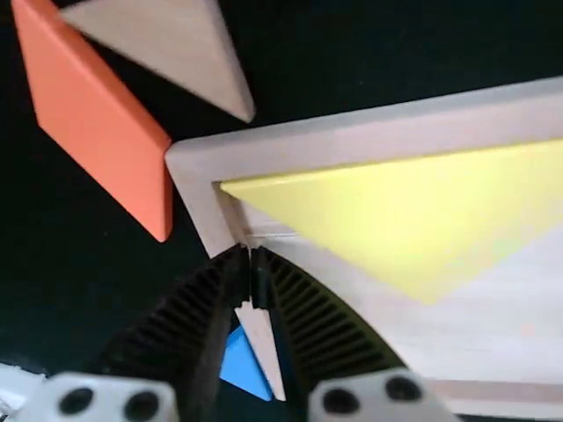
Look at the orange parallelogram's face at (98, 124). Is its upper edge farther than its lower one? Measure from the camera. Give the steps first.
Normal (right, down, forward): (-0.23, 0.60, -0.76)
Result: No.
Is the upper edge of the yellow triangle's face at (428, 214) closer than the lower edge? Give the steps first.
Normal (right, down, forward): (-0.16, 0.66, -0.74)
Result: Yes.
